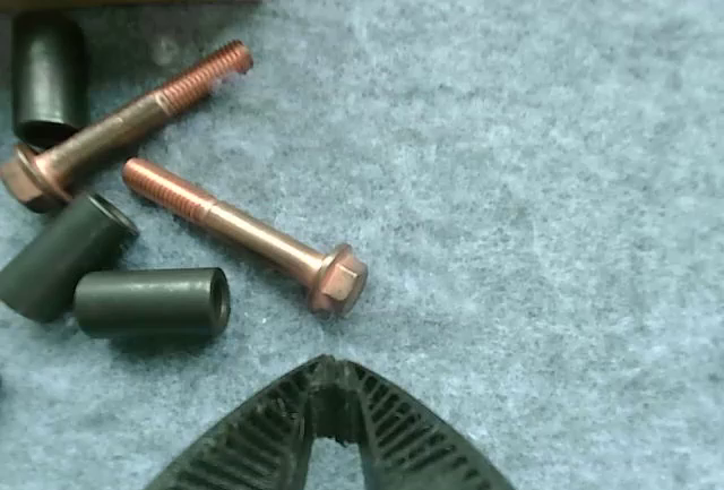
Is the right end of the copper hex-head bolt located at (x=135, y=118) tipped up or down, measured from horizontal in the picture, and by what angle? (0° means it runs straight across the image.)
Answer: 32° up
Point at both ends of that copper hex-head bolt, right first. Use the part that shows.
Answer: (x=247, y=49) and (x=12, y=194)
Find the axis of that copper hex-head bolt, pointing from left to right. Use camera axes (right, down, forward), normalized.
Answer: (0.78, -0.59, 0.23)
